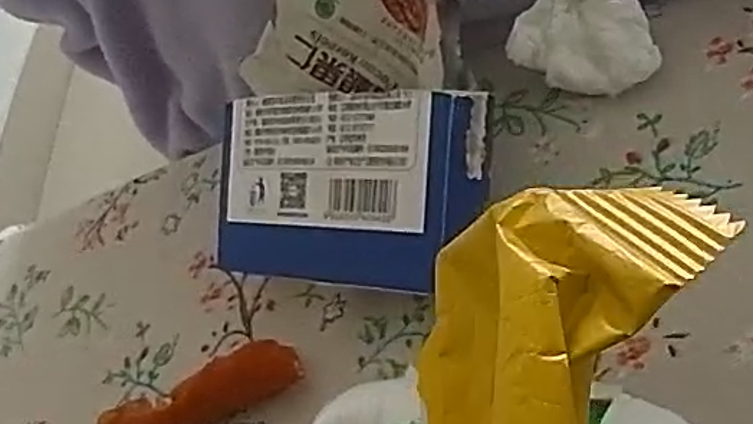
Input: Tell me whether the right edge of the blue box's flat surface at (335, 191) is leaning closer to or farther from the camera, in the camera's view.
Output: Closer to the camera.
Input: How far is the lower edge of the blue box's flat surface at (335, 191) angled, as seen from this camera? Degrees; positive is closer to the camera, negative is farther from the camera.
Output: 3
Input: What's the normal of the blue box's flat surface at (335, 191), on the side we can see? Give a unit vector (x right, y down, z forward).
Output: [-0.60, -0.02, -0.80]
